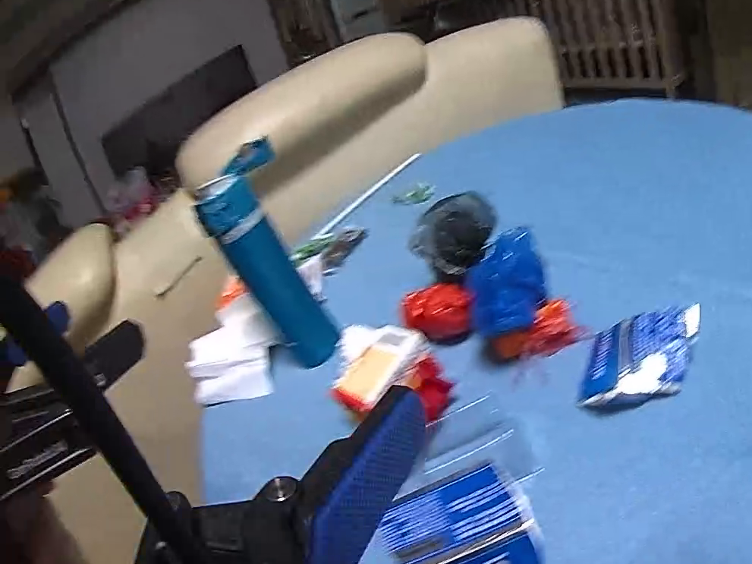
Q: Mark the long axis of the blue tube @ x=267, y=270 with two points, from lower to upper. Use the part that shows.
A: x=328, y=358 and x=215, y=176
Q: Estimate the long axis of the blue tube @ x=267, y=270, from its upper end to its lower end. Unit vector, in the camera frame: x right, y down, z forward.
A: [0.45, 0.75, 0.48]
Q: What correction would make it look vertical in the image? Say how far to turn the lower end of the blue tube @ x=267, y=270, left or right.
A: turn it 32 degrees left
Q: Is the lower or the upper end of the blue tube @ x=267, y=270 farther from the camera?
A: lower
